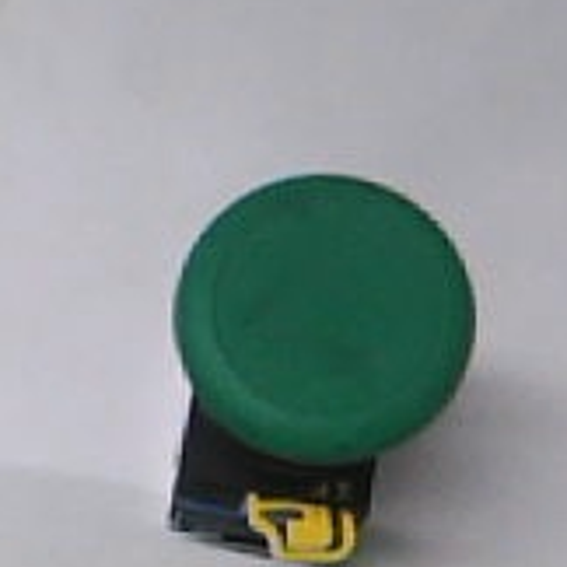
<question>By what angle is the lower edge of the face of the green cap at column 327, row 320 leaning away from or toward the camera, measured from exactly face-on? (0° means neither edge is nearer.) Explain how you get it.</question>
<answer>Normal (right, down, forward): x=0.08, y=-0.38, z=-0.92
Result: toward the camera by 21°</answer>
